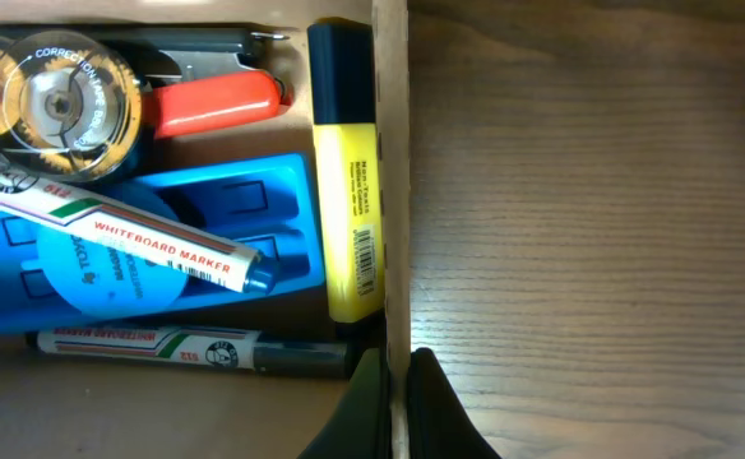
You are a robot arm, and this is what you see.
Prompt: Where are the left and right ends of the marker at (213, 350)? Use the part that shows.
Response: (27, 334) and (356, 362)

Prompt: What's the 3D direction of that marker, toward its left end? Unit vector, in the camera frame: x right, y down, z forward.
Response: [-0.98, -0.05, 0.17]

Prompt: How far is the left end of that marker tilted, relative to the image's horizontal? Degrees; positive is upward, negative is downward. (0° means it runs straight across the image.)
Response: 5

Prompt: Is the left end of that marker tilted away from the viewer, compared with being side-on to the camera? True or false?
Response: True.

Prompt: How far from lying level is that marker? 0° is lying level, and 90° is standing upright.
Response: 8°.

